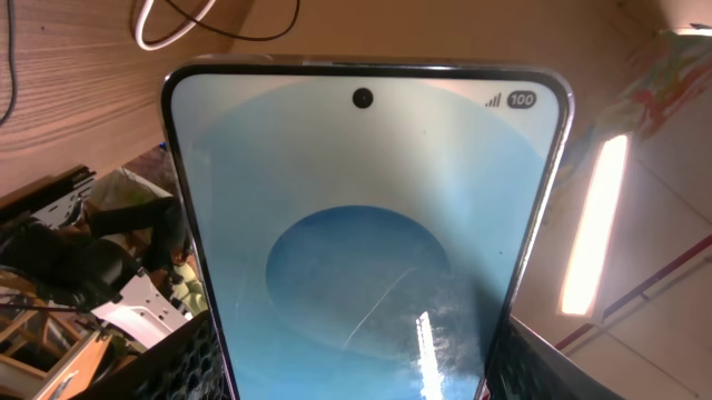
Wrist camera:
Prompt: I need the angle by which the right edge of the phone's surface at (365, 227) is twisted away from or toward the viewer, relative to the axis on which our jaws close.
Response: toward by 1°

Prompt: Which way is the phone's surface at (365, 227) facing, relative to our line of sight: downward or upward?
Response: down

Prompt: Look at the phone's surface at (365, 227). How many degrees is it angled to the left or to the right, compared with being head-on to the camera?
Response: 0°

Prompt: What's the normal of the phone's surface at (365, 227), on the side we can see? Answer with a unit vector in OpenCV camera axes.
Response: (-0.02, 0.41, -0.91)

